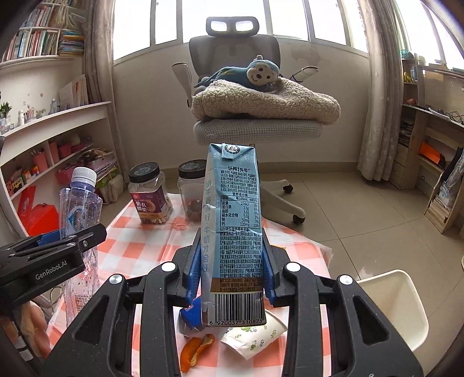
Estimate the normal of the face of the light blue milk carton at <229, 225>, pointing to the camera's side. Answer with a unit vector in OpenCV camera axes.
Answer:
x=0.10, y=-0.43, z=-0.90
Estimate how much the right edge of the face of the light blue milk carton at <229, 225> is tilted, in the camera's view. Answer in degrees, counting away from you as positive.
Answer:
5
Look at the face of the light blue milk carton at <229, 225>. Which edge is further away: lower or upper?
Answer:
The upper edge
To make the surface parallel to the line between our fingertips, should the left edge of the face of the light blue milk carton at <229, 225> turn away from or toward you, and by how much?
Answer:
Turn it 5° away from me
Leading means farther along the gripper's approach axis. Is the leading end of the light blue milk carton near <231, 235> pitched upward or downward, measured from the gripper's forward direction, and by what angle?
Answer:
50° upward
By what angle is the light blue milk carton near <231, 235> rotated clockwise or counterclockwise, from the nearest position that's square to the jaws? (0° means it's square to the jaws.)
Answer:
3° counterclockwise
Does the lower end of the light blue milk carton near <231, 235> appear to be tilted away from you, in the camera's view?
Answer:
No
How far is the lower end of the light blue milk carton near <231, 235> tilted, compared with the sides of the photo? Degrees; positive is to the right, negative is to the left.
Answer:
2
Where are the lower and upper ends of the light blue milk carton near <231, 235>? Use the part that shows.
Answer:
<235, 326> and <228, 143>
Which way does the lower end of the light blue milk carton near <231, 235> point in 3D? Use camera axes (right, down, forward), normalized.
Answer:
x=0.04, y=0.90, z=-0.43
